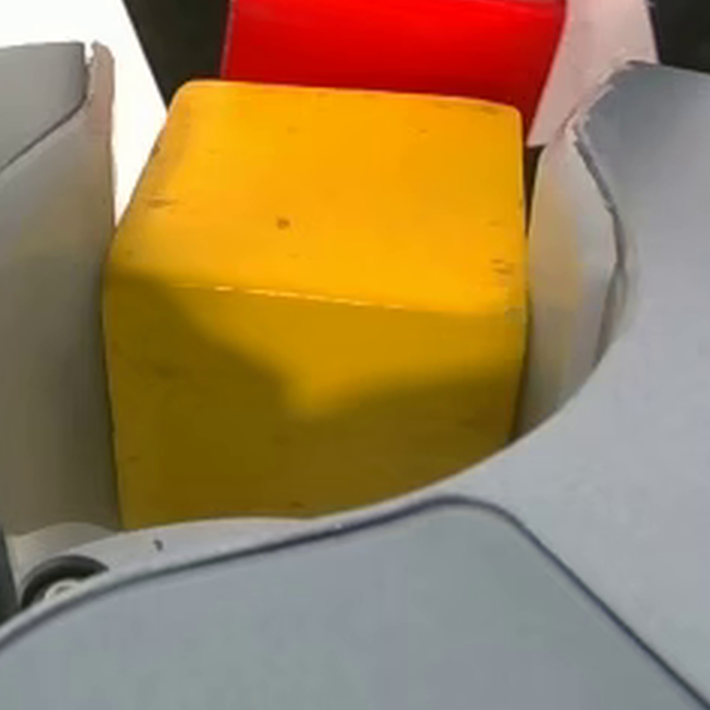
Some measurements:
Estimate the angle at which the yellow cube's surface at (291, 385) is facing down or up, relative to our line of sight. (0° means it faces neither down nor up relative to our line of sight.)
40 deg down
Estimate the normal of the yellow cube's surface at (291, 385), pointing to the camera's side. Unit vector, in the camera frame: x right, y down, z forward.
x=-0.07, y=0.62, z=-0.78
